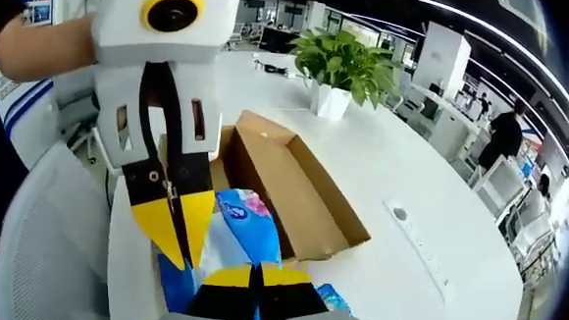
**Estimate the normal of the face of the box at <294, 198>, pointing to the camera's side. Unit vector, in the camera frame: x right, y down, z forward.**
(0.60, -0.73, -0.33)

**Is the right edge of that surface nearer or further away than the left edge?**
further away

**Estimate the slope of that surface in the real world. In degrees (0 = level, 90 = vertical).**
29°

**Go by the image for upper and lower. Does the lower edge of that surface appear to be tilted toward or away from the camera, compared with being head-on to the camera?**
toward the camera

